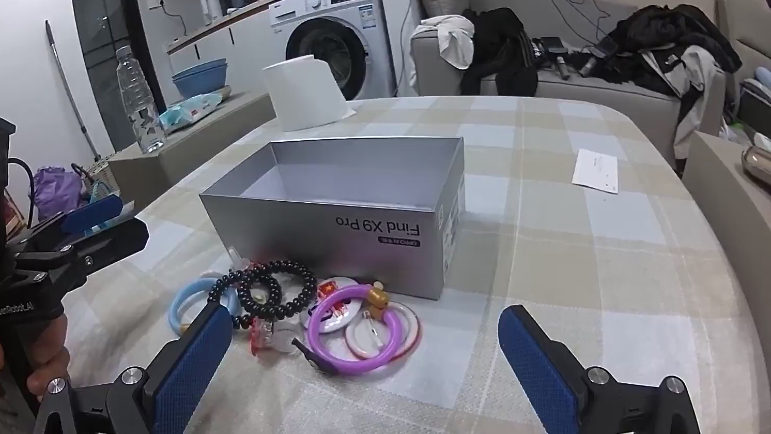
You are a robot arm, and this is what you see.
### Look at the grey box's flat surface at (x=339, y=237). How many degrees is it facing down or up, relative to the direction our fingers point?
down by 23 degrees

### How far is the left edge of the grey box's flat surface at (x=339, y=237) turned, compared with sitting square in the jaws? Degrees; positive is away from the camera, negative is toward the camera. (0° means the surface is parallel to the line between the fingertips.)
23

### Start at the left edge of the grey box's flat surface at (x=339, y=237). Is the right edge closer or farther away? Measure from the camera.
closer

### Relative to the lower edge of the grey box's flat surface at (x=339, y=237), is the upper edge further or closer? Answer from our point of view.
closer

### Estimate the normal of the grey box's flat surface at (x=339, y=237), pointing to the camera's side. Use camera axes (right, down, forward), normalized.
(-0.35, 0.57, -0.75)

